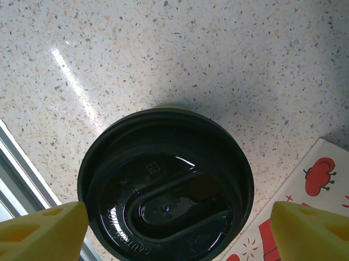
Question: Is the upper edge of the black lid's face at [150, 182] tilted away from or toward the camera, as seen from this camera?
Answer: toward the camera

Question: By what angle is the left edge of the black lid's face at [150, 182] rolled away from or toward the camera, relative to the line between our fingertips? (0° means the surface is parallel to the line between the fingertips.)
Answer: 2° away from the camera

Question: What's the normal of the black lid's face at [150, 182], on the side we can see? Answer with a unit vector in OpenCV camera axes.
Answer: [-0.04, 0.29, -0.96]

